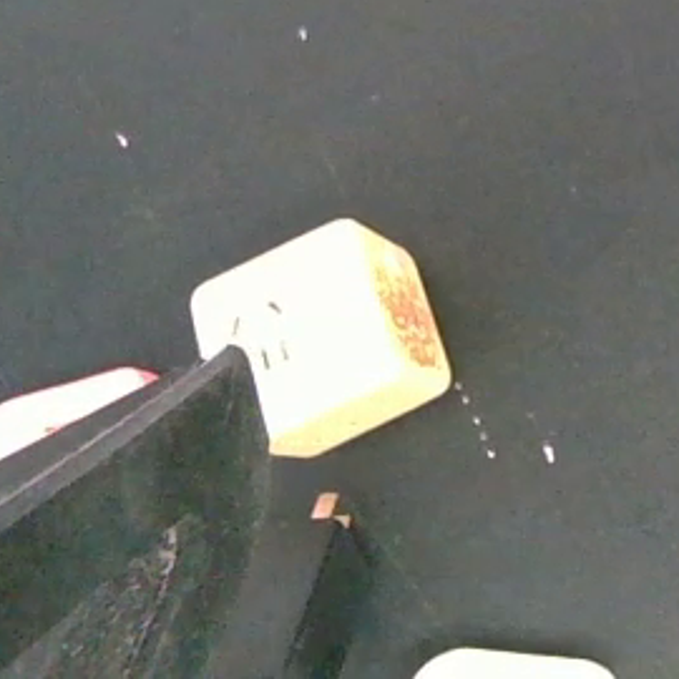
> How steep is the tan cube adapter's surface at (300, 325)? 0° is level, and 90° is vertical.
2 degrees
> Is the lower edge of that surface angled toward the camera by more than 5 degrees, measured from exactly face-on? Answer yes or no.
Yes
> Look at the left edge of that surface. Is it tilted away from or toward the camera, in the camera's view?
Away
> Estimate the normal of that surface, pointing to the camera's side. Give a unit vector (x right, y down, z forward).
[-0.45, -0.20, -0.87]
